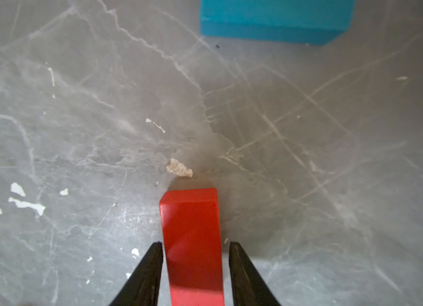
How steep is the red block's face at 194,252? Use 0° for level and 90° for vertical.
2°
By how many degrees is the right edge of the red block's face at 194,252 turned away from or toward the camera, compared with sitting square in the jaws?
2° toward
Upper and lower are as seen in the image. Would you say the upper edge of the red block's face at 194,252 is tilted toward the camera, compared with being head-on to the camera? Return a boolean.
True
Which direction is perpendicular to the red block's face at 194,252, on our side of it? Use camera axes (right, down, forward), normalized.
[0.07, 0.16, -0.98]
